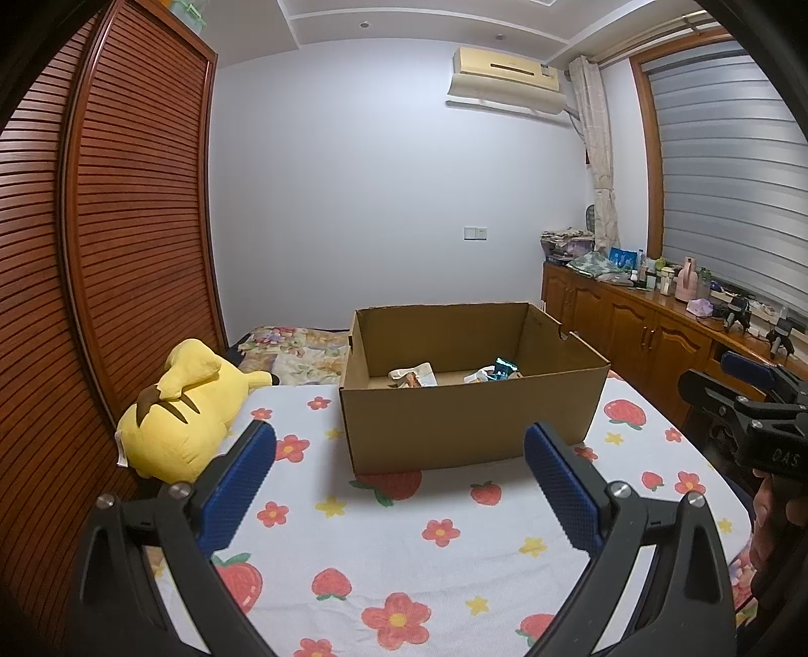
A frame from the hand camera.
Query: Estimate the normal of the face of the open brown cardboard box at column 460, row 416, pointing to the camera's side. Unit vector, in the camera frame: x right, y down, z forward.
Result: x=0.09, y=0.41, z=-0.91
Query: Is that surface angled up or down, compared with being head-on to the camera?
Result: Down
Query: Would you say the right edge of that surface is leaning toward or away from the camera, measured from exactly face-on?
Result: Away
